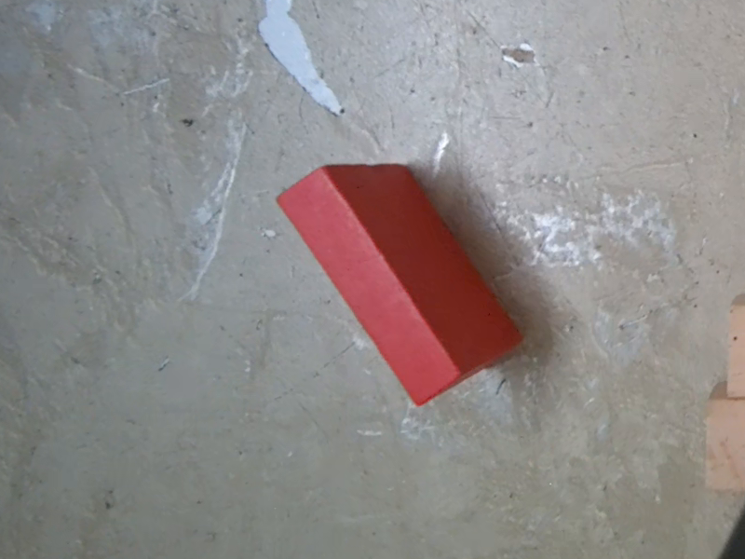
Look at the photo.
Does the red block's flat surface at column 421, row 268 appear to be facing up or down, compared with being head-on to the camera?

Up

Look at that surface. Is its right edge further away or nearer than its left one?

Further away

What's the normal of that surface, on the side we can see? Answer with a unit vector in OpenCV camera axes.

x=0.60, y=-0.50, z=-0.62

